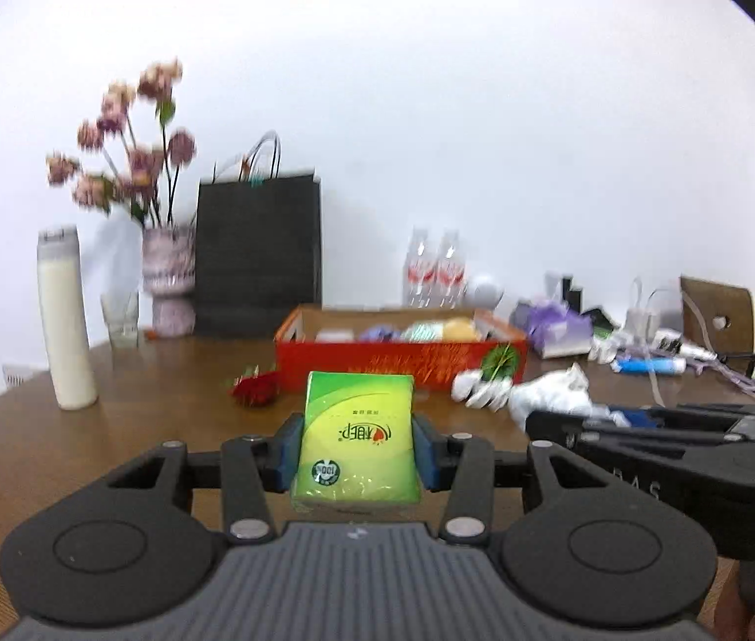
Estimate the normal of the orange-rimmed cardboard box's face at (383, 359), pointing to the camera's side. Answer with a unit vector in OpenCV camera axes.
[0.08, 0.24, -0.97]
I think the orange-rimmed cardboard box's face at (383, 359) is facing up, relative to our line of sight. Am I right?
no
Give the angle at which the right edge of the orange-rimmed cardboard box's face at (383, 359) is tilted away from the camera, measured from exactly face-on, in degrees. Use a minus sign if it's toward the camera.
5
